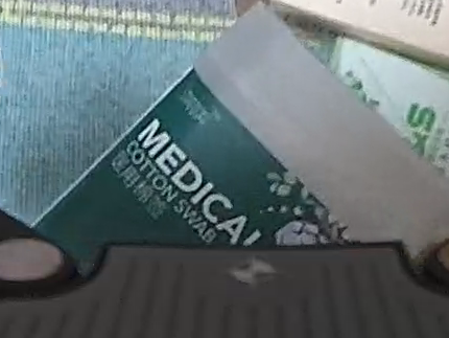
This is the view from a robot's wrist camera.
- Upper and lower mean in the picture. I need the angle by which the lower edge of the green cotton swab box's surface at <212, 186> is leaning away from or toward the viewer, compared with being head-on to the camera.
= 1° away.
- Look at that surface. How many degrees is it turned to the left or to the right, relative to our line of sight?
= 15° left.
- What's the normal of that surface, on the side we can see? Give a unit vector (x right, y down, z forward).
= (-0.25, 0.00, -0.97)
